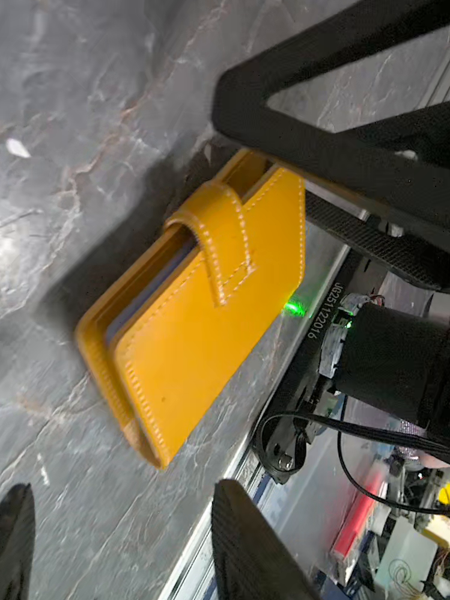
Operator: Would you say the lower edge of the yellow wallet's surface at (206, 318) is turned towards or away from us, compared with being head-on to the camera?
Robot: Away
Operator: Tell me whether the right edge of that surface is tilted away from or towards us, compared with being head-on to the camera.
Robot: Away
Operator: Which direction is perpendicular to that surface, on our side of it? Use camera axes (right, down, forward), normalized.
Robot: [0.79, 0.32, -0.53]
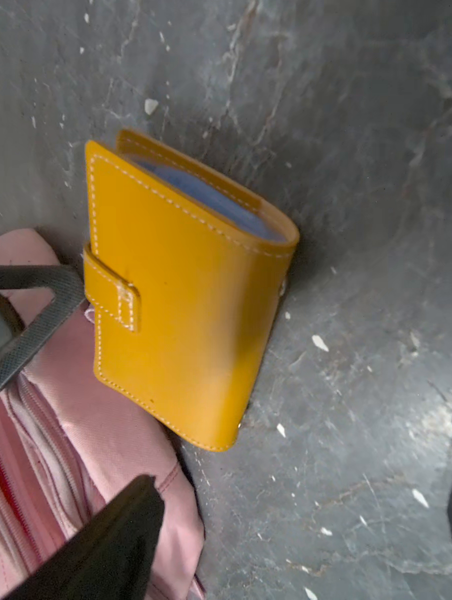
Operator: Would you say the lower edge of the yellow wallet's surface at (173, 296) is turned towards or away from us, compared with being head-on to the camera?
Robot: Away
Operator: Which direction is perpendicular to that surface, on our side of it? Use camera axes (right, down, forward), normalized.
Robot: [-0.57, 0.43, -0.70]
